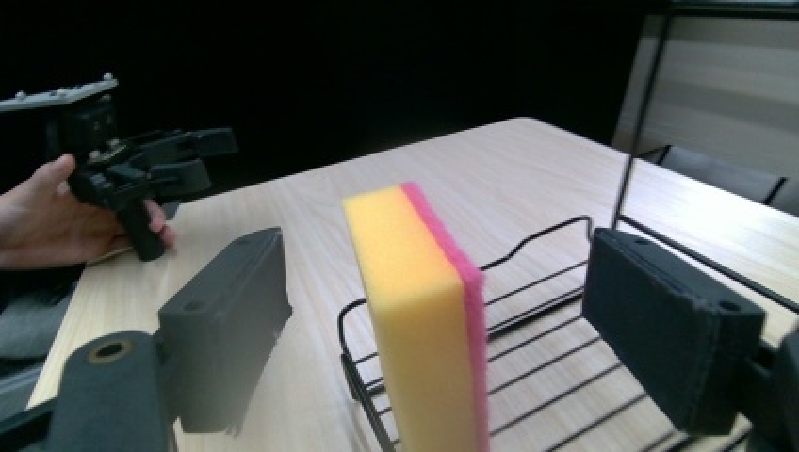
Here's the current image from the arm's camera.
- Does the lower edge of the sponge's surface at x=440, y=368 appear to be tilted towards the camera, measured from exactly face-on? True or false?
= false
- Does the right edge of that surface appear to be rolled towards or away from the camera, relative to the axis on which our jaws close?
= away
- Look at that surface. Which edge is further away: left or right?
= right
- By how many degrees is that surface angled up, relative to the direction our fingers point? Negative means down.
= -4
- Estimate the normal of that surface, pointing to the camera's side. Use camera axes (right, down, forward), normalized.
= x=0.21, y=0.37, z=-0.90
